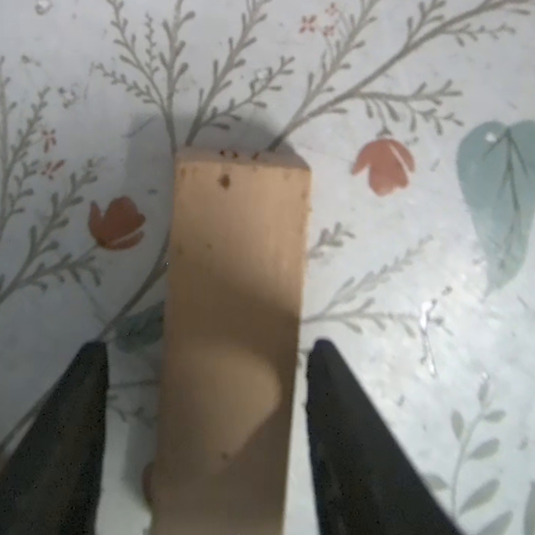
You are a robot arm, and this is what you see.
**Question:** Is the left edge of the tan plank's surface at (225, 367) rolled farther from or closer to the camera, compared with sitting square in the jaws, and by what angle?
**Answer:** Farther from the camera by 1 degree.

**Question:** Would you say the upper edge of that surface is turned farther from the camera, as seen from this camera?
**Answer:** Nope.

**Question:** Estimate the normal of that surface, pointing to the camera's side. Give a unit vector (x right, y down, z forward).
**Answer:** x=0.10, y=0.38, z=-0.92

